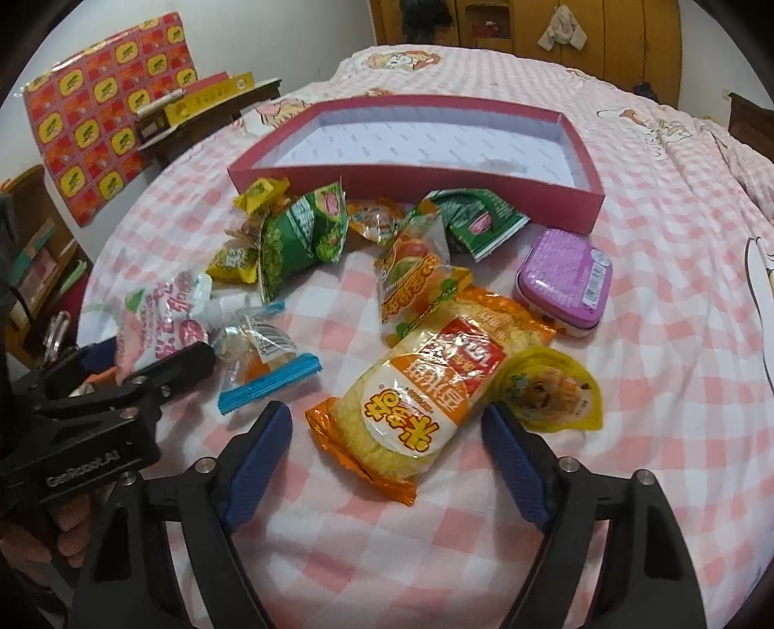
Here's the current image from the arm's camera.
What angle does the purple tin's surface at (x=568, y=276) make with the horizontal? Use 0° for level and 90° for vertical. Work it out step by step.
Normal (right, down, forward): x=-0.14, y=-0.54, z=-0.83
Up: x=-0.14, y=-0.55, z=-0.82
Result: 1 degree.
